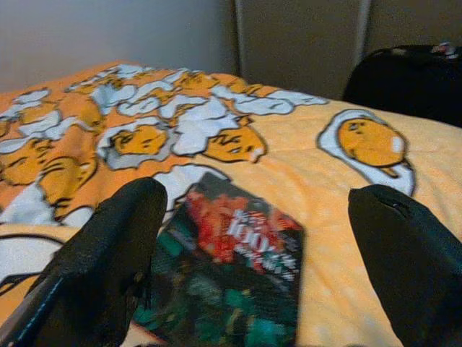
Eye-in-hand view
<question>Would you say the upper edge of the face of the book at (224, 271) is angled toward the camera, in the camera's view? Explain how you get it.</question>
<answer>Normal (right, down, forward): [0.44, -0.72, -0.55]
Result: No.</answer>
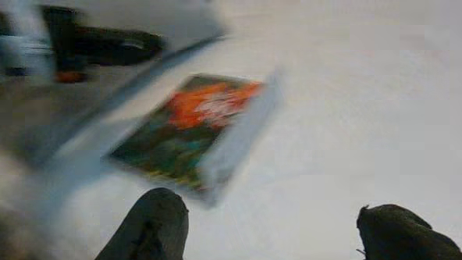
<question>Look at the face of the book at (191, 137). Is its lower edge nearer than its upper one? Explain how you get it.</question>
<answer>Normal (right, down, forward): [-0.17, -0.75, -0.64]
Result: Yes.</answer>
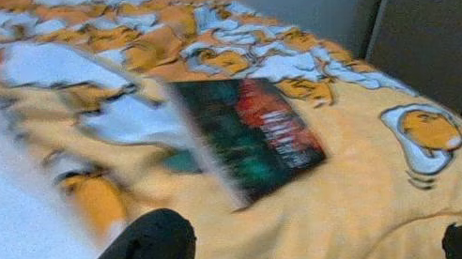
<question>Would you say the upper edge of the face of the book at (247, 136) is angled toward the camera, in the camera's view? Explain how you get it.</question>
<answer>Normal (right, down, forward): [0.58, -0.59, -0.56]
Result: No.</answer>
